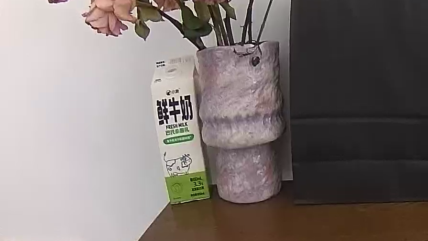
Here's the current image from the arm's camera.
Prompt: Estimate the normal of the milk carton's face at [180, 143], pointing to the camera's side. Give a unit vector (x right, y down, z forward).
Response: x=-0.09, y=0.17, z=-0.98

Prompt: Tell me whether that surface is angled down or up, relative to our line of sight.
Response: Down

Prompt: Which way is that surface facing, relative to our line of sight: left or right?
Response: Left

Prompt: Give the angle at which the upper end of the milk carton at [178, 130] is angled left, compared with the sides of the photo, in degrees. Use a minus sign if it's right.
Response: 7

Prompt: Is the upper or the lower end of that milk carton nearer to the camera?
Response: The upper end

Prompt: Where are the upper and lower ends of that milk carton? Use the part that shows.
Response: [171, 58] and [189, 201]

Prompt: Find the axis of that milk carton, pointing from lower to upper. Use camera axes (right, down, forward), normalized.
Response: x=-0.12, y=-0.98, z=-0.15

